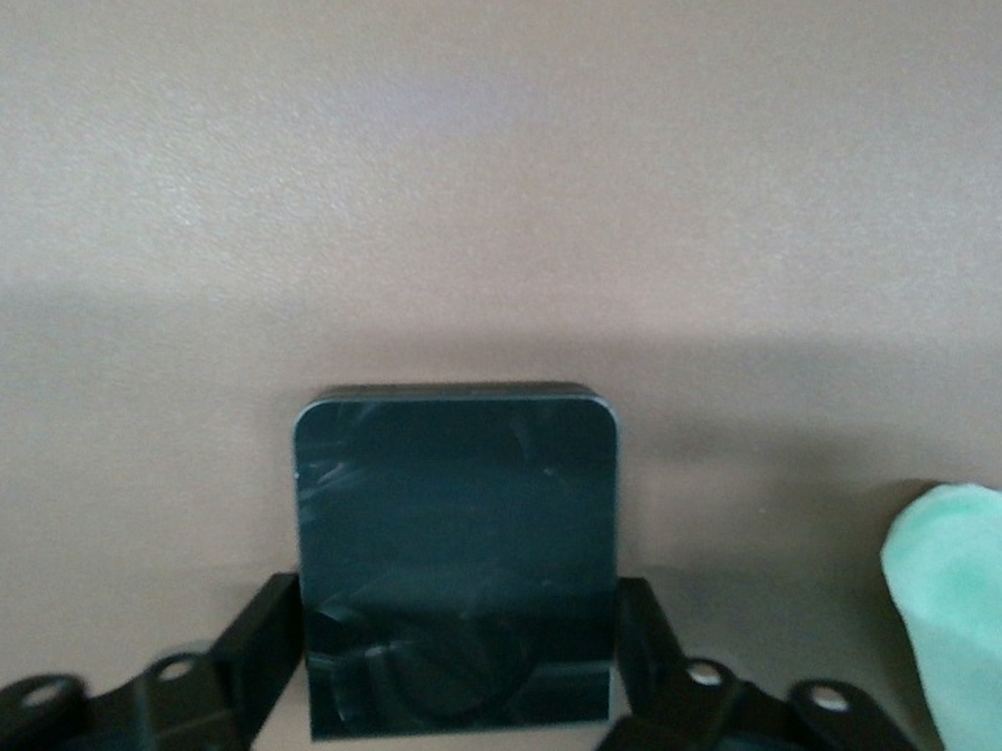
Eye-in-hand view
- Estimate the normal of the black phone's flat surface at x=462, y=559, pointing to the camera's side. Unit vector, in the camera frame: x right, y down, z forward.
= [0.06, 0.07, -1.00]
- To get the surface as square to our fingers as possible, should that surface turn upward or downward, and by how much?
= turn it downward by 2°
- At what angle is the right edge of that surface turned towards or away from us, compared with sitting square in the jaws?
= away from us by 3°
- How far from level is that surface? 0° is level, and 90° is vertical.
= 4°
